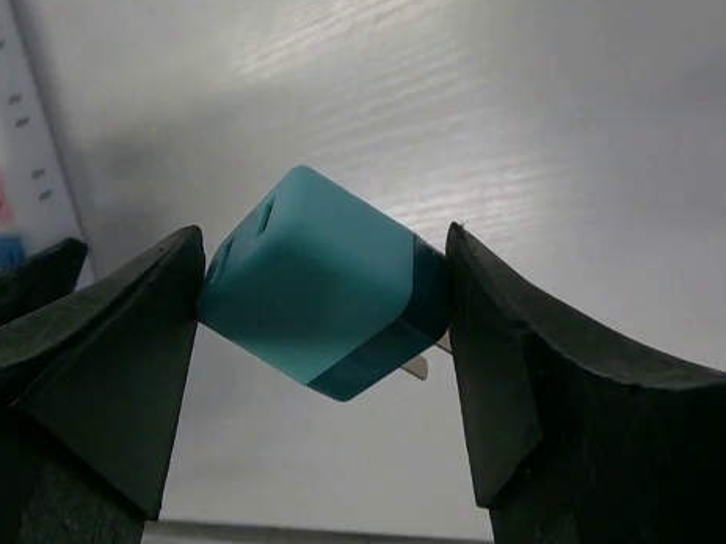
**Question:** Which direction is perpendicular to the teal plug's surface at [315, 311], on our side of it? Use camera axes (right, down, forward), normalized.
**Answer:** (-0.09, 0.63, -0.77)

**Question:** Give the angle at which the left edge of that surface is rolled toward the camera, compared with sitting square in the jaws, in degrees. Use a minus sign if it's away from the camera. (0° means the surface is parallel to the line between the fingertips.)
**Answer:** -6

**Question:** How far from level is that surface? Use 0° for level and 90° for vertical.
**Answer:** 22 deg

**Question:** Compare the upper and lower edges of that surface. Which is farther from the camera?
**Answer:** the lower edge

